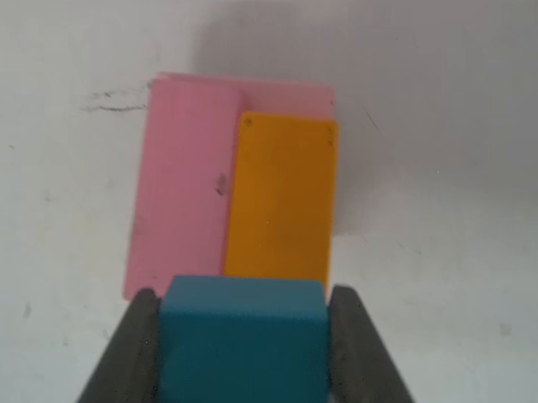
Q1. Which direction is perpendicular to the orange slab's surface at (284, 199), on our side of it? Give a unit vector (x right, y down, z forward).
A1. [-0.04, 0.10, -0.99]

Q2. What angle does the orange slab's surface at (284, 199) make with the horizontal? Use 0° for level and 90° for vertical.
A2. 4°.

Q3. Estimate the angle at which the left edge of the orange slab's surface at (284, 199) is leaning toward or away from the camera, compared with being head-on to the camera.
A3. Away from the camera by 1°.

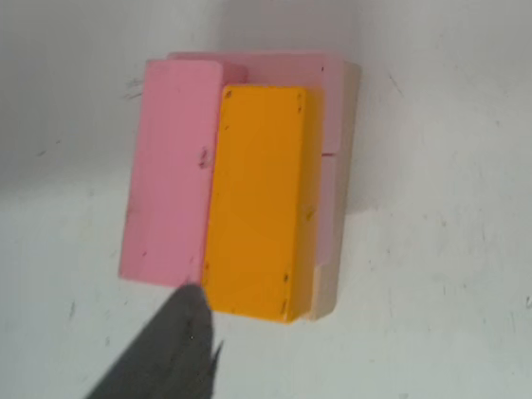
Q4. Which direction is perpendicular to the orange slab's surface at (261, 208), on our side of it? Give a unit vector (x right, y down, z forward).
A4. [-0.41, 0.07, -0.91]

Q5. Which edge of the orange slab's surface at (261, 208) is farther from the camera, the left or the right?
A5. The left edge.

